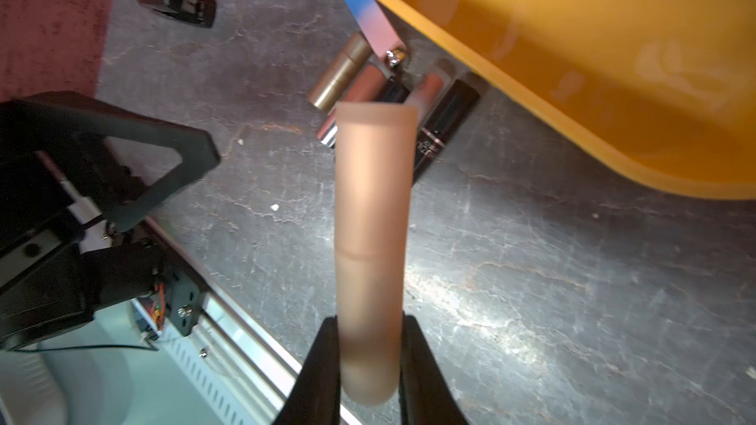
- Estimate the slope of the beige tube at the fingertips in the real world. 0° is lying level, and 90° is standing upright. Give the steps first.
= Ends: upper column 377, row 102; lower column 365, row 404
Axis, lower to upper (right, down, forward): [0.04, -0.93, -0.37]
Up: [-0.40, 0.13, -0.91]
Result: 12 deg
